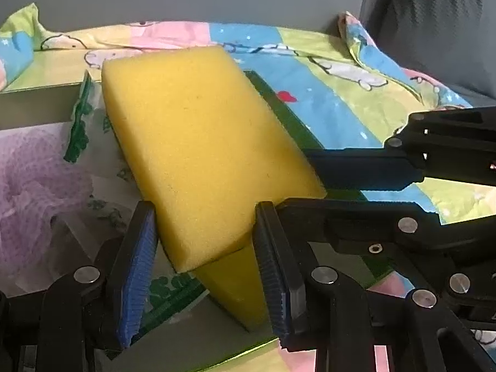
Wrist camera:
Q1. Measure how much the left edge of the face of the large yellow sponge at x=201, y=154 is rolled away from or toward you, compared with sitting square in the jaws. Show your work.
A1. Normal (right, down, forward): (0.34, -0.45, -0.83)
Line between the fingertips: (0.99, -0.01, 0.14)
Result: 13 deg toward me

